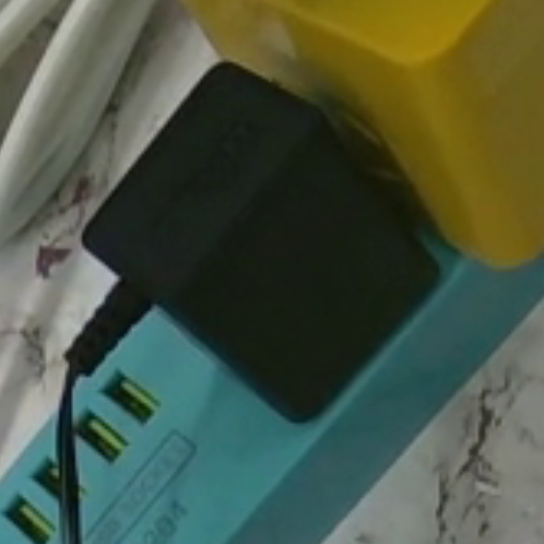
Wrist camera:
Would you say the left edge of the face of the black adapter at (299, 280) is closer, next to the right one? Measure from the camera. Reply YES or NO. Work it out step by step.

Normal (right, down, forward): [0.58, 0.43, -0.69]
Result: YES

